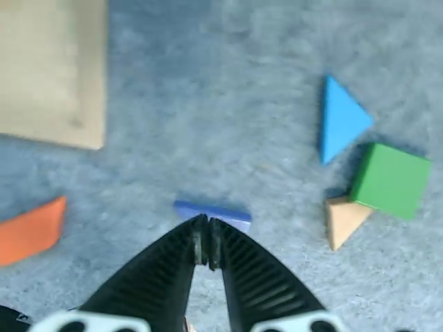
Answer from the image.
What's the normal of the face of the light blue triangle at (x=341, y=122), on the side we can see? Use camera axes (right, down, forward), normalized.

x=-0.07, y=0.37, z=-0.92

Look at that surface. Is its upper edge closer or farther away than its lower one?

Closer

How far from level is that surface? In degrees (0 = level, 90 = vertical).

2 degrees

